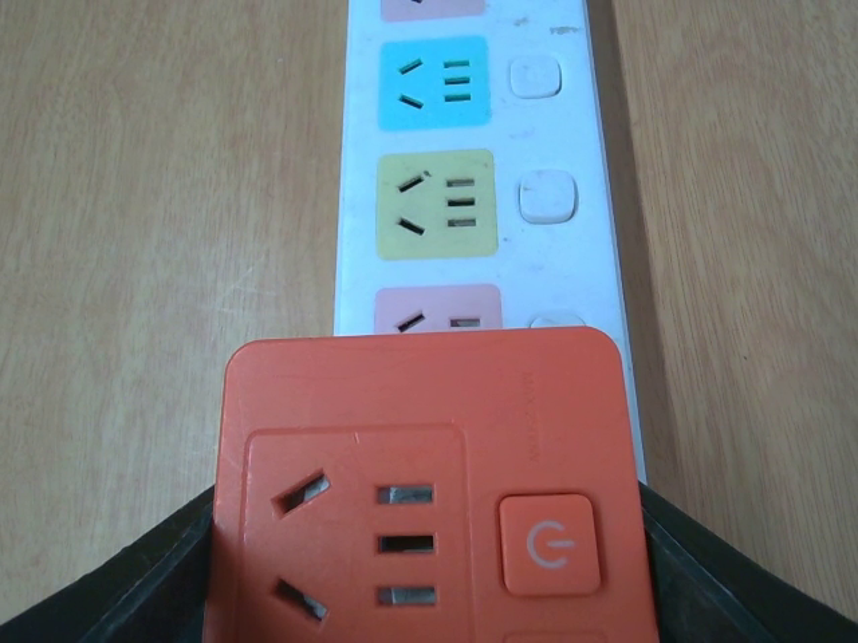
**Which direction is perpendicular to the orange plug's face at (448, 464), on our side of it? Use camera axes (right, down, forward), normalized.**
[-0.06, -0.30, -0.95]

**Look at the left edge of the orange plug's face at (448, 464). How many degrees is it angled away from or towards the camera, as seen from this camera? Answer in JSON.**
{"direction": "away", "degrees": 1}

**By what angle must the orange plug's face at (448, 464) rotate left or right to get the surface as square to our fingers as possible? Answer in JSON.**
{"turn": "right", "degrees": 4}

